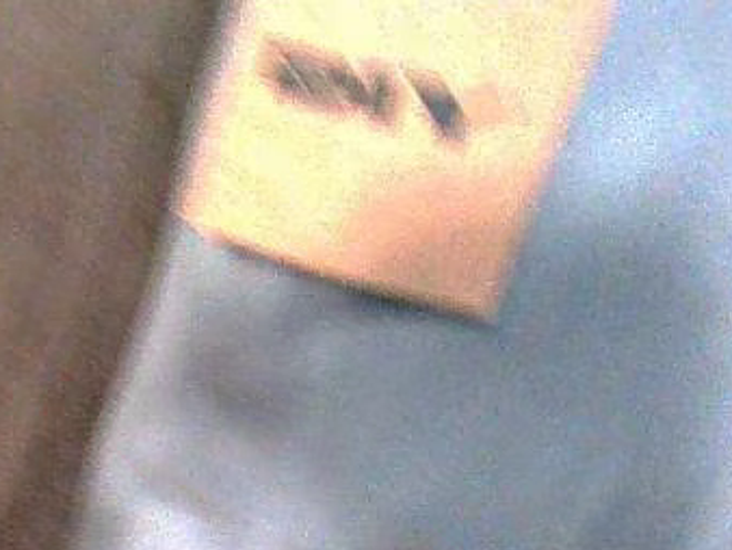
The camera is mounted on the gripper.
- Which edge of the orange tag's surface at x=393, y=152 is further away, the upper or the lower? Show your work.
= Normal (right, down, forward): (0.02, -0.20, -0.98)
Result: the upper edge
